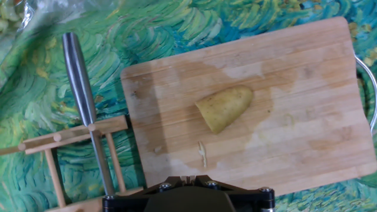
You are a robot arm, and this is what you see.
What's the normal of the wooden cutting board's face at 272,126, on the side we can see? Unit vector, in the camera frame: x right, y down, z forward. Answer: [-0.03, 0.01, -1.00]
